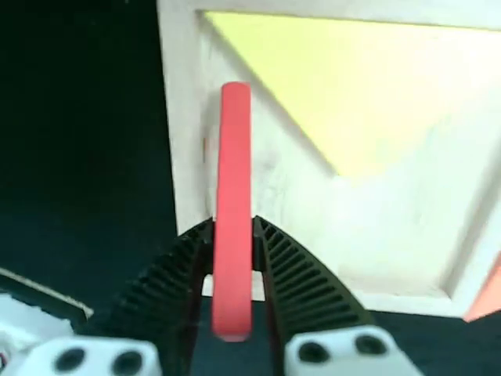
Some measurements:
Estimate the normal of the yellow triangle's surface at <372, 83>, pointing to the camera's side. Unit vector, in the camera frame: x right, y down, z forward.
[-0.02, 0.54, -0.84]
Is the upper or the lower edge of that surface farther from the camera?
lower
